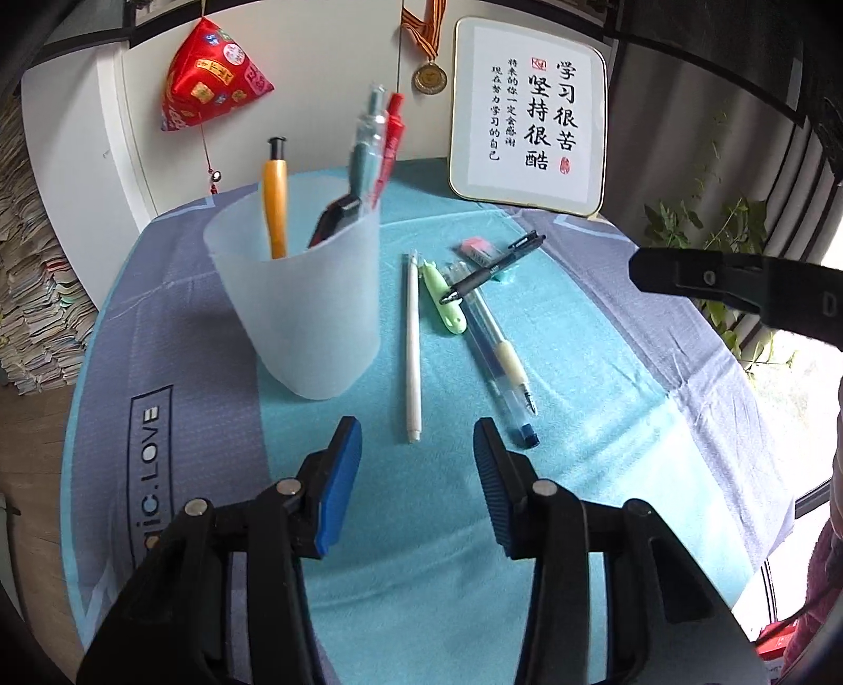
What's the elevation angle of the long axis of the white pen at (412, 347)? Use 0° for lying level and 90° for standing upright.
0 degrees

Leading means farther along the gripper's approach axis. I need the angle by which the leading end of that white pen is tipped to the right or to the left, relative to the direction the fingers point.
2 degrees left

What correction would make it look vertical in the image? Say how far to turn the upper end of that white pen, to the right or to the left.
0 degrees

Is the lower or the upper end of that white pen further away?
upper

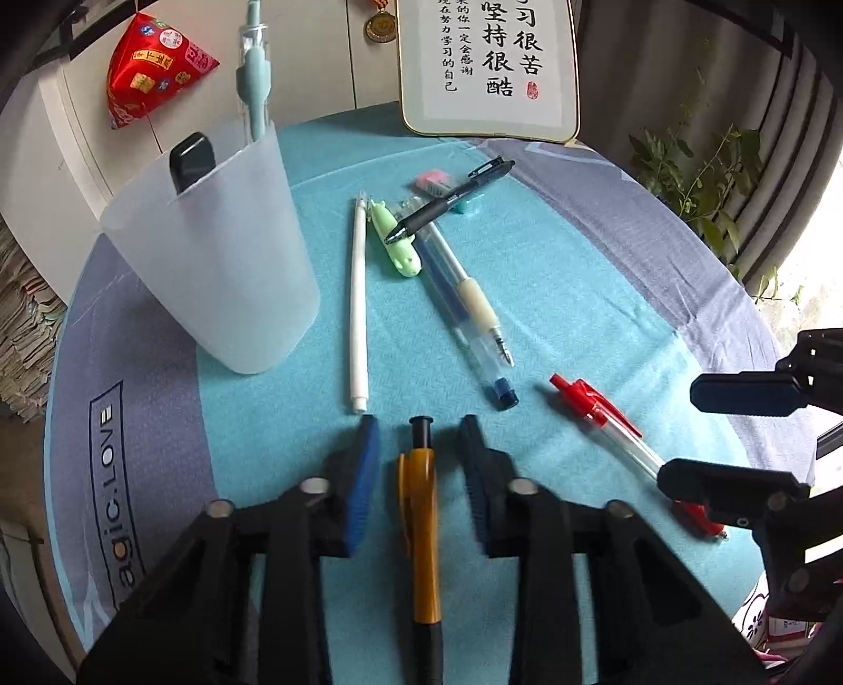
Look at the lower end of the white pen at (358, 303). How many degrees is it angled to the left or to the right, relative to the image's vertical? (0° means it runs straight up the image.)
0 degrees

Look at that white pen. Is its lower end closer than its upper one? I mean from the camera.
yes

